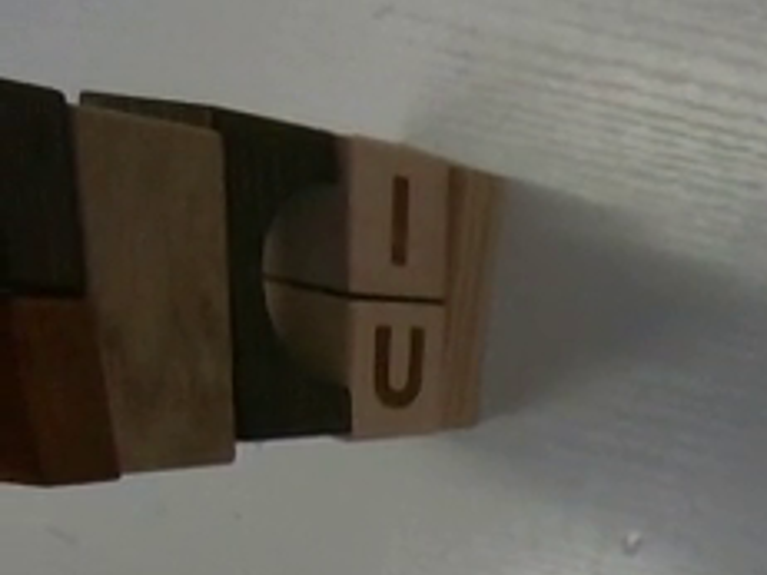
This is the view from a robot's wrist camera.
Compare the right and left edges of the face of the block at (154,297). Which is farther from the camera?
The right edge
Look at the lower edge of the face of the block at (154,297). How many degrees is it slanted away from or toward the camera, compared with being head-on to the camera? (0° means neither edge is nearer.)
7 degrees away from the camera
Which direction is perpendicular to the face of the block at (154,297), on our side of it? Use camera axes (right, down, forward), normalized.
[0.81, 0.10, -0.58]
